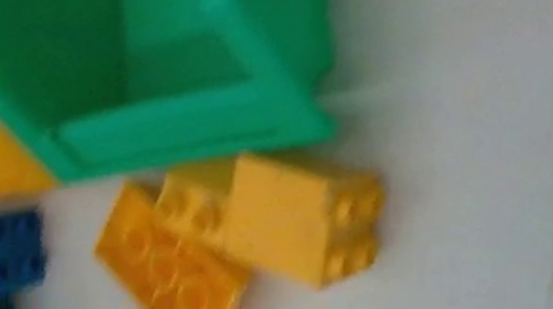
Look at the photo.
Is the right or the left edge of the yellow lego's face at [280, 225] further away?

Left.

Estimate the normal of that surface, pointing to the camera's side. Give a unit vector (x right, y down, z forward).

(-0.55, 0.07, -0.84)

